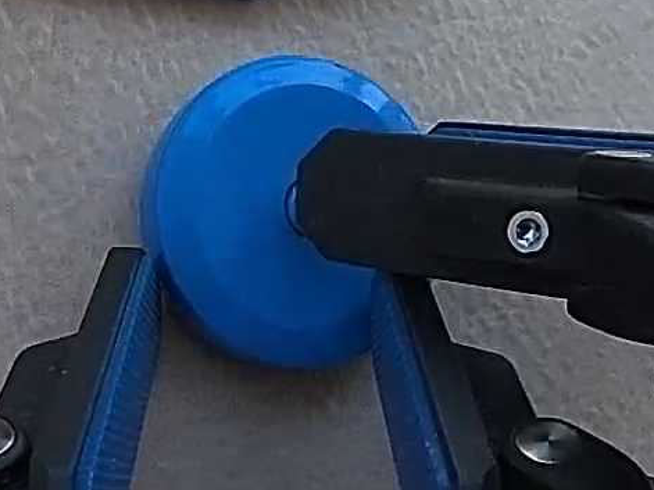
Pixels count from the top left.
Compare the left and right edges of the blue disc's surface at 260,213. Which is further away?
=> right
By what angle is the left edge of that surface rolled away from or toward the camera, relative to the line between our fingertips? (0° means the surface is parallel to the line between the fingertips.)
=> toward by 11 degrees
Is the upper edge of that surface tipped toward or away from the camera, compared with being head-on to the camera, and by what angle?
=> away by 7 degrees
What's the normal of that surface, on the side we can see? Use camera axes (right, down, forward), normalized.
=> [0.28, -0.09, -0.96]
